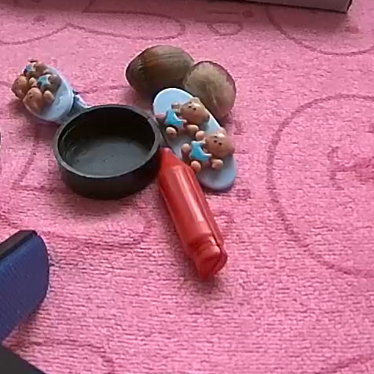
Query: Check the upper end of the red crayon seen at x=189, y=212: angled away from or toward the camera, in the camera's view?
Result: Away.
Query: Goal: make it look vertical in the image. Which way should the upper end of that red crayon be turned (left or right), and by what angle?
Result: Turn it right by 22 degrees.
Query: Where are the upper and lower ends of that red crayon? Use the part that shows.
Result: x=164, y=148 and x=216, y=275
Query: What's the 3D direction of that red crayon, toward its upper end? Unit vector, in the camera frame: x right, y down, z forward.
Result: [-0.29, -0.72, 0.63]
